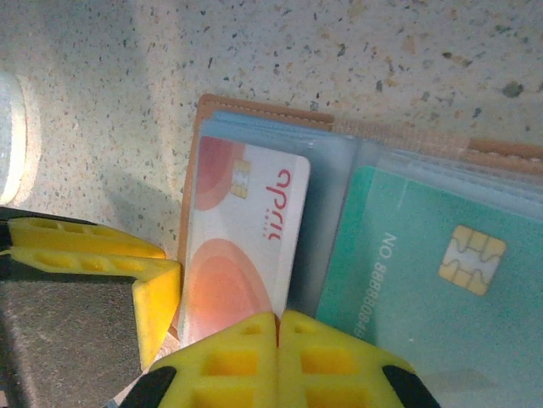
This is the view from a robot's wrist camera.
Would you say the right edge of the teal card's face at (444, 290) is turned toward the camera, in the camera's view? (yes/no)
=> yes
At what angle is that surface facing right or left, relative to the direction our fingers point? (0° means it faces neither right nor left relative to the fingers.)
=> left by 41°
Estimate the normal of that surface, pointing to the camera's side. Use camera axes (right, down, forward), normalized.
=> (-0.63, 0.02, -0.78)
